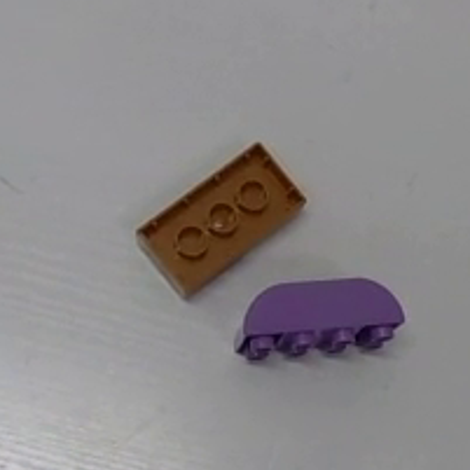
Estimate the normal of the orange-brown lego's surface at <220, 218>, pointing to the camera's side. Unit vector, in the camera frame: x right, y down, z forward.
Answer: (0.14, -0.28, -0.95)
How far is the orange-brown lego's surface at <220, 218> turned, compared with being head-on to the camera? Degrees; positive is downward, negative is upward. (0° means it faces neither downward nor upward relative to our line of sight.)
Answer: -17
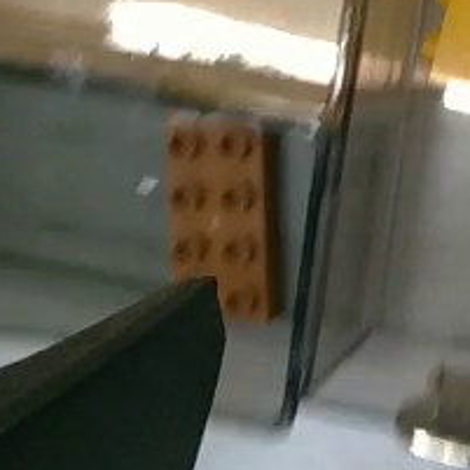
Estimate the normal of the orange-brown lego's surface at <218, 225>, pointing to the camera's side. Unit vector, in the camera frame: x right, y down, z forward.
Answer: (-0.40, 0.16, -0.90)
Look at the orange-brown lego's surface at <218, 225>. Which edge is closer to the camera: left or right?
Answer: Right
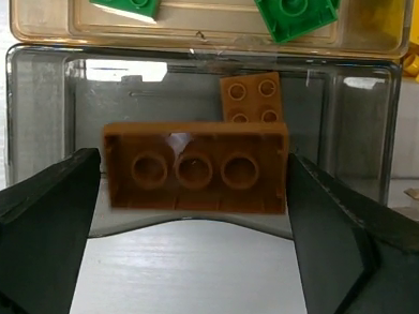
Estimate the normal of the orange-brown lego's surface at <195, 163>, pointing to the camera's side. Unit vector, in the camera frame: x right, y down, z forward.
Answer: (0.03, 0.45, -0.89)
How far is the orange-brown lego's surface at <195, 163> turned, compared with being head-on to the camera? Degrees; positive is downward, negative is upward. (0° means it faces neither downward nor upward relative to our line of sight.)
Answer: 27
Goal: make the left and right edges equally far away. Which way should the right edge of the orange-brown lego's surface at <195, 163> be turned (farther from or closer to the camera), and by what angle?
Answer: 0°
